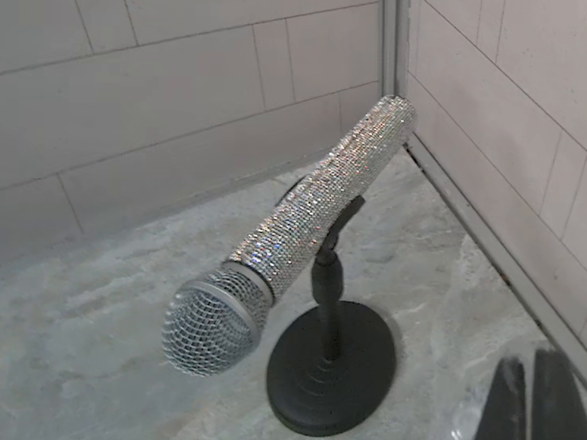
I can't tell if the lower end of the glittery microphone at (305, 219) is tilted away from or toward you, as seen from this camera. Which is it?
toward me
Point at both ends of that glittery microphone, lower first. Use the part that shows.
(176, 367) and (408, 102)
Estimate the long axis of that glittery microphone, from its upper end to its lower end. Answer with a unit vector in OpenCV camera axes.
x=-0.58, y=0.64, z=-0.51
